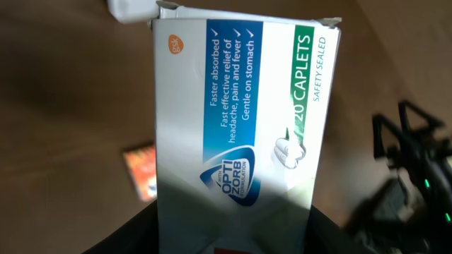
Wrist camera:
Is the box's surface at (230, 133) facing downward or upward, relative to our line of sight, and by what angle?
12 degrees downward
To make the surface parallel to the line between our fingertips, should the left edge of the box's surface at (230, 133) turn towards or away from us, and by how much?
Turn it 1 degree towards us
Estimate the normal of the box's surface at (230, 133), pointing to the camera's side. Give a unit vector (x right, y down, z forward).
[-0.02, 0.18, -0.98]
